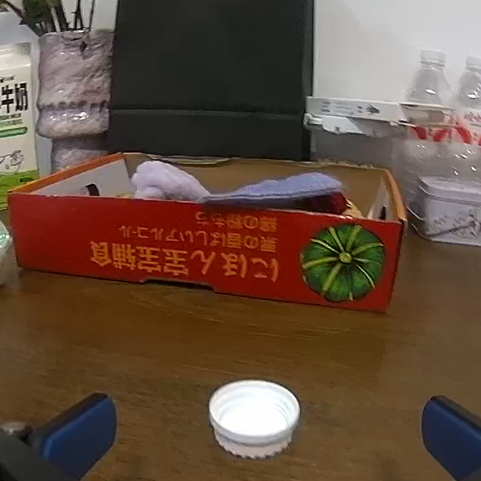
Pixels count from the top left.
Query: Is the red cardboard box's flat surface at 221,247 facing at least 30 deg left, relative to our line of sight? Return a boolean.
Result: false
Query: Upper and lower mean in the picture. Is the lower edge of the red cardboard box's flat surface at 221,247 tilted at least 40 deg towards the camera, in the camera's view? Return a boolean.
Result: false
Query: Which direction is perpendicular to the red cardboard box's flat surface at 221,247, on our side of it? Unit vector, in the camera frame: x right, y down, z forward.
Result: (-0.24, 0.34, -0.91)
